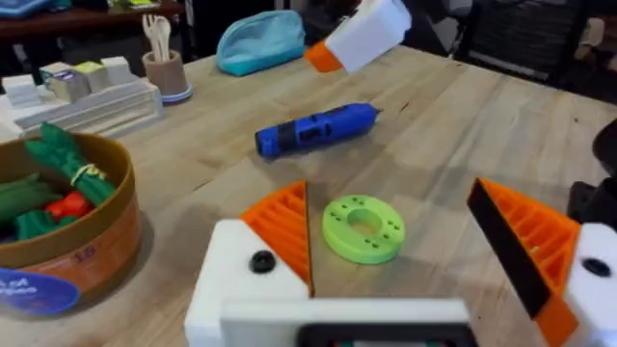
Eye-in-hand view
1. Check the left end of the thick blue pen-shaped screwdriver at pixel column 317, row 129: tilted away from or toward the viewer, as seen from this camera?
toward the viewer
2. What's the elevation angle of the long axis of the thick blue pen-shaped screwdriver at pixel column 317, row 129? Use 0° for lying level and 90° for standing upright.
4 degrees
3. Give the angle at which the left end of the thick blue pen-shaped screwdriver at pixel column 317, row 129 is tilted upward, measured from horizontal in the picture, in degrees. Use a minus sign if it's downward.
-16
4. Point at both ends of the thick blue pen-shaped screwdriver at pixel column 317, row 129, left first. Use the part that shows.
column 256, row 147 and column 380, row 111
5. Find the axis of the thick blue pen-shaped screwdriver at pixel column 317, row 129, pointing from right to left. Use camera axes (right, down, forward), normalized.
[-0.86, 0.30, -0.40]
